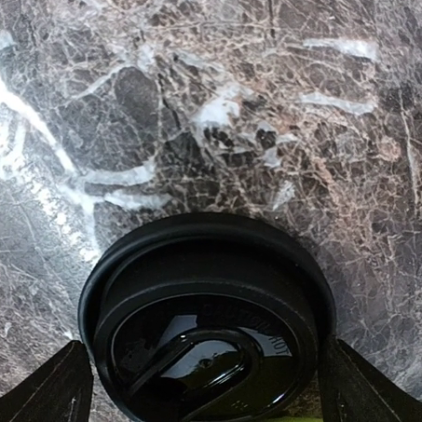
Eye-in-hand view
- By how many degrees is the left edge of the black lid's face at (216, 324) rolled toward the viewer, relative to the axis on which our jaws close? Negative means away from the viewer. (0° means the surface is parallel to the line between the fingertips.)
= -1
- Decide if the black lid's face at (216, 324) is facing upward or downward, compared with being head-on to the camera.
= Downward.
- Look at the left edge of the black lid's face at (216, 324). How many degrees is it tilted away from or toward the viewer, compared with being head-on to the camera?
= 1 degree toward the viewer.
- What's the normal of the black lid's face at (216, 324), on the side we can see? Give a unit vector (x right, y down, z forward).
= (0.00, 0.33, -0.94)
